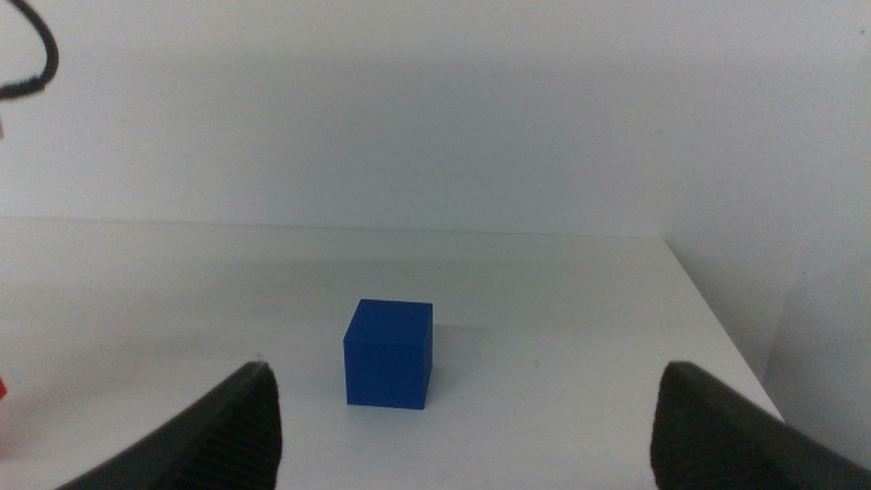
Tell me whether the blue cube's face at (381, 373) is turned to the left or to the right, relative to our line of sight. to the left
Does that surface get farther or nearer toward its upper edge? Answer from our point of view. nearer
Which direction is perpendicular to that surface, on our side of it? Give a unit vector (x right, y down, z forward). (-0.09, 0.47, -0.88)
